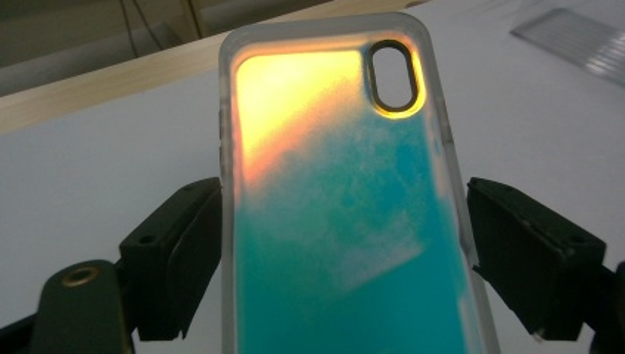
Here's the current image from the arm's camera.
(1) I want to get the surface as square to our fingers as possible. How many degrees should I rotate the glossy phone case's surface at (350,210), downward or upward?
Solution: Turn it 31 degrees down
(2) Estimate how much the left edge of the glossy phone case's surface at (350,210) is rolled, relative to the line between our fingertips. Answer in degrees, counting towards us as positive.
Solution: -1
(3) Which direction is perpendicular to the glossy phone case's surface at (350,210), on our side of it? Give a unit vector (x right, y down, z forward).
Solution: [-0.01, -0.23, -0.97]
